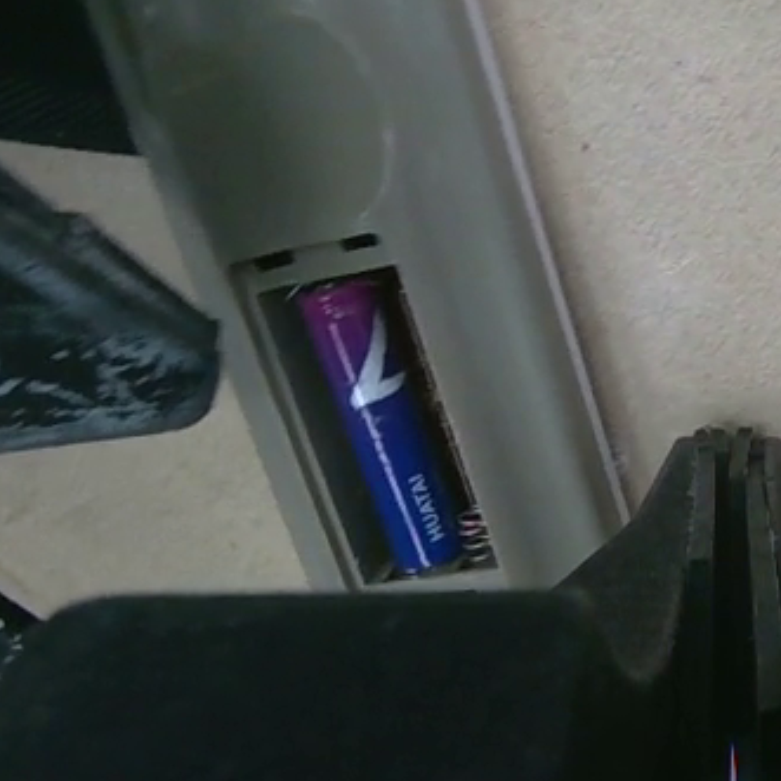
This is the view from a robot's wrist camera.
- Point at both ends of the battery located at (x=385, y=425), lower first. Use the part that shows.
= (x=439, y=571) and (x=332, y=279)
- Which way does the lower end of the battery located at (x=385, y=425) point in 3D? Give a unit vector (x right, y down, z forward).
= (0.33, 0.91, 0.25)
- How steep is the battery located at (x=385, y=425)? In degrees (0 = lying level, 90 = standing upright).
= 0 degrees
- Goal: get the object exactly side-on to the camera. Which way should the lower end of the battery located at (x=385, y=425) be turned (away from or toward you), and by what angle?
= Turn it toward me by 16 degrees
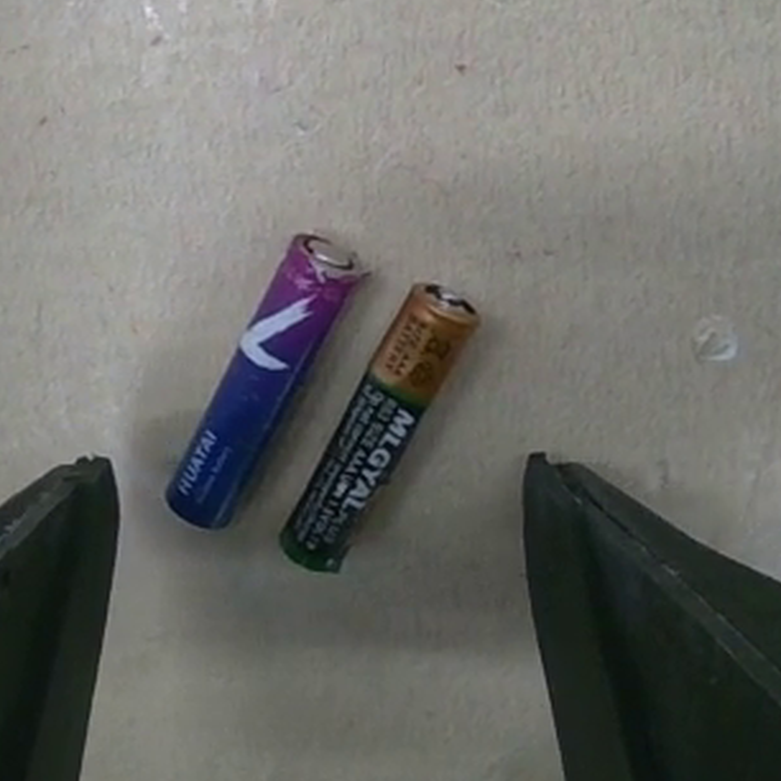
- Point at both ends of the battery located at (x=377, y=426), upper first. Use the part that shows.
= (x=455, y=293) and (x=298, y=563)
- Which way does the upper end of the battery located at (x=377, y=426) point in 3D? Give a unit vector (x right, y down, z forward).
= (0.47, -0.81, -0.34)
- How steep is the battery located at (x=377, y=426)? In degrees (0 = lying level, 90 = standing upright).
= 1 degree
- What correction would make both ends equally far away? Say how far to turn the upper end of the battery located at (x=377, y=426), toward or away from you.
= Turn it away from me by 22 degrees
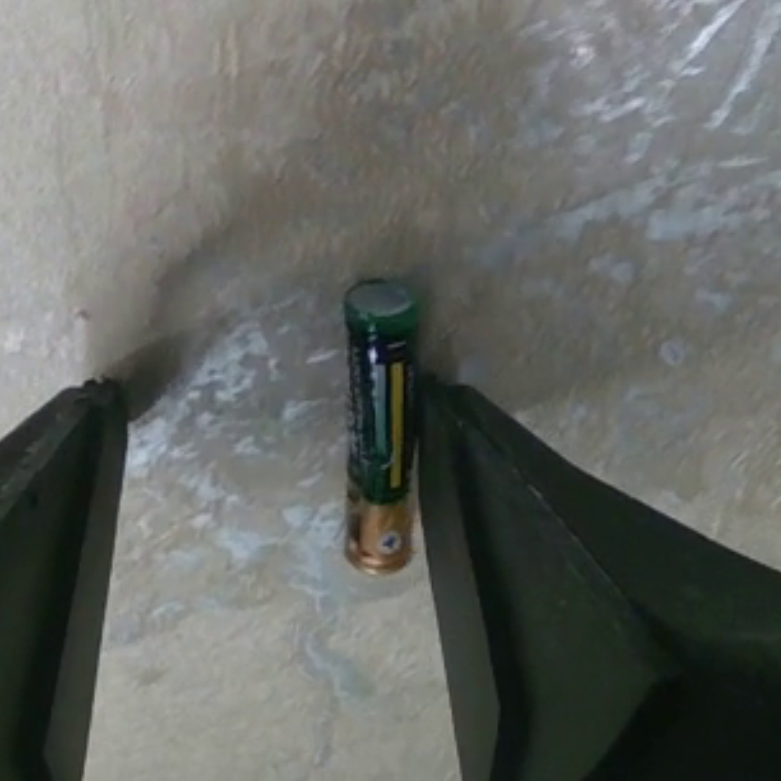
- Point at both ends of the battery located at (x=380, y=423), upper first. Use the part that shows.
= (x=382, y=279) and (x=377, y=573)
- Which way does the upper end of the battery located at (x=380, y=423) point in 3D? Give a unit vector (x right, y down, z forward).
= (0.02, -0.80, -0.60)
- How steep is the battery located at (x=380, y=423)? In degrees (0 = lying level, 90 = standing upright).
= 1 degree
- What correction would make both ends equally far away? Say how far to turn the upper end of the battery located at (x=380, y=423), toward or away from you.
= Turn it away from me by 39 degrees
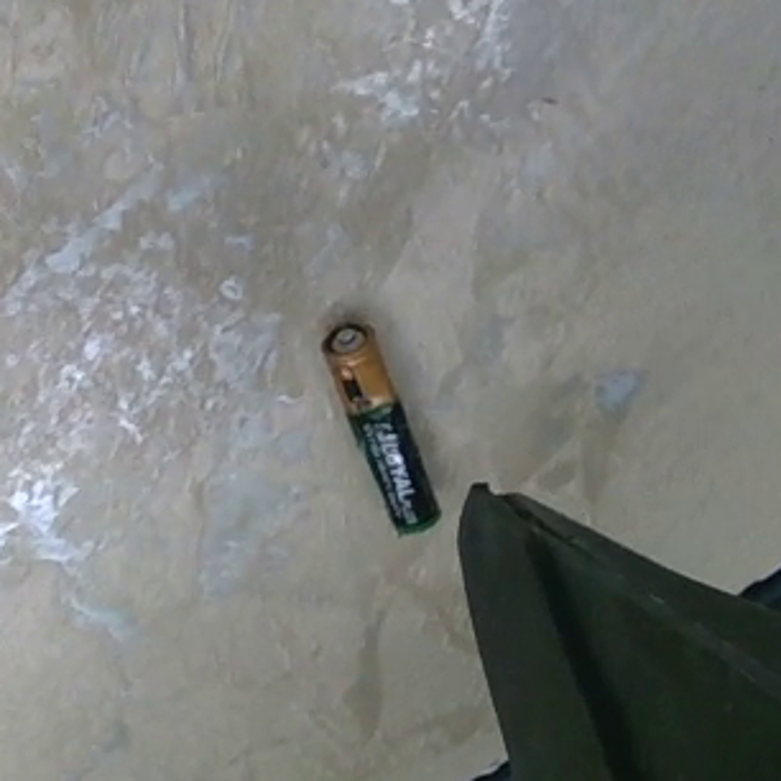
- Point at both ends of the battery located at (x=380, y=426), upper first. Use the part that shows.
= (x=340, y=324) and (x=422, y=531)
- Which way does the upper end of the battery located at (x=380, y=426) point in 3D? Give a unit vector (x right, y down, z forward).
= (-0.31, -0.82, -0.47)
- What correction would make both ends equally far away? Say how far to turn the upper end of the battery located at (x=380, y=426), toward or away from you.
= Turn it away from me by 30 degrees
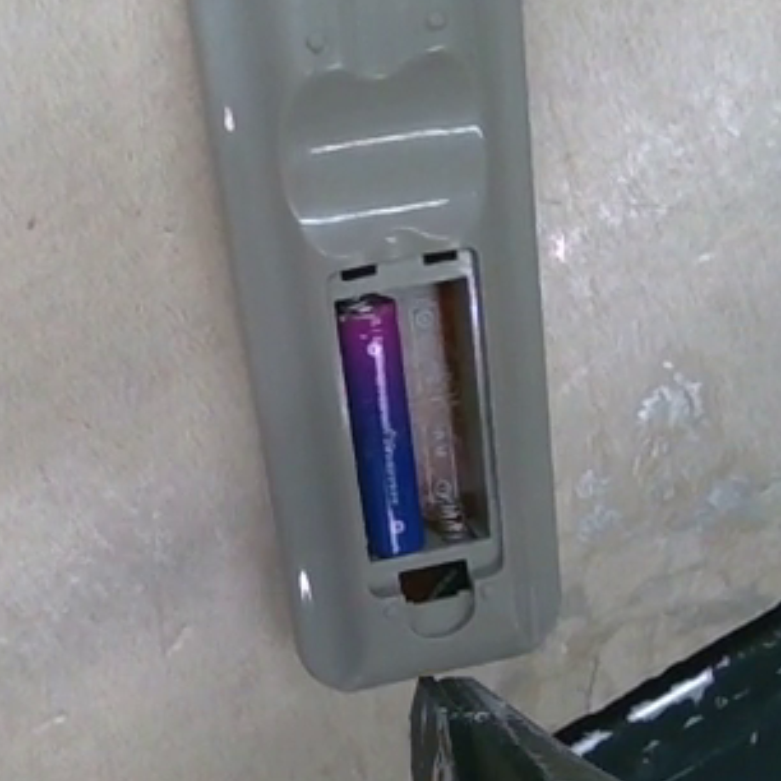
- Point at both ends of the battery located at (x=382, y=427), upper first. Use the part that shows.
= (x=367, y=295) and (x=397, y=556)
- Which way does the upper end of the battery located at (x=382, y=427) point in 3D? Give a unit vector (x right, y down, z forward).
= (-0.11, -0.94, -0.31)
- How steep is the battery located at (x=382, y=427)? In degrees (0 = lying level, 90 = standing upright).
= 1 degree
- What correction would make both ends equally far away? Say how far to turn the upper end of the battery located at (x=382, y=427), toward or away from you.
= Turn it away from me by 20 degrees
